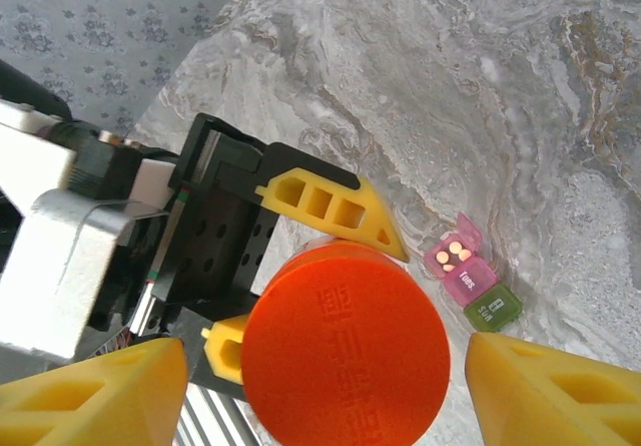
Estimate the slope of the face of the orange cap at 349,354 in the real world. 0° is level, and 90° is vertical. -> 30 degrees
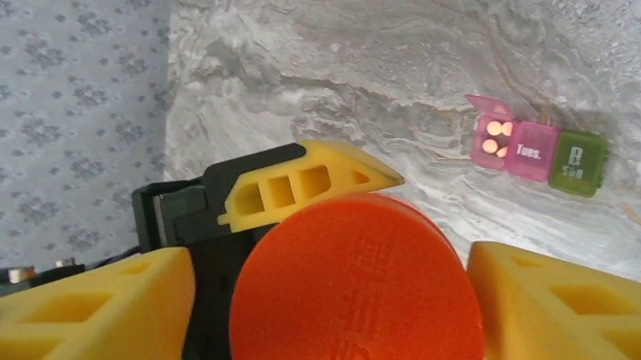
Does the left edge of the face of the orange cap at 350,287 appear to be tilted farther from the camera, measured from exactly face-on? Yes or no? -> Yes
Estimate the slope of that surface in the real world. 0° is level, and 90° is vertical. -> 29 degrees
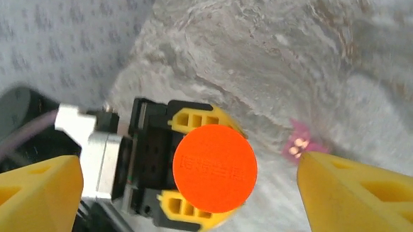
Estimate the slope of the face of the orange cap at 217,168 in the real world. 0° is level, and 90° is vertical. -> 31 degrees
